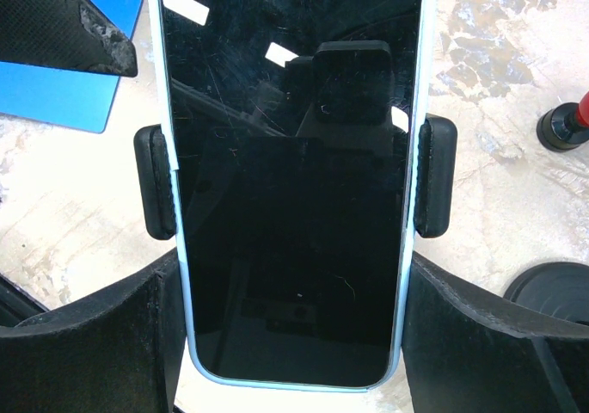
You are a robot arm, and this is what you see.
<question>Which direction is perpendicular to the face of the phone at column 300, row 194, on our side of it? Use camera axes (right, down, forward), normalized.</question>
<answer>x=-0.10, y=0.27, z=-0.96</answer>
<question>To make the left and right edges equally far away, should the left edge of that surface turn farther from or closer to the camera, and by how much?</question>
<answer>turn it closer to the camera by 5°</answer>
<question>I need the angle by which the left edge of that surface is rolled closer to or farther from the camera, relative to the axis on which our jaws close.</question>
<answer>farther by 6°</answer>
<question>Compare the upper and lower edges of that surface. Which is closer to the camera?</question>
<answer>upper</answer>
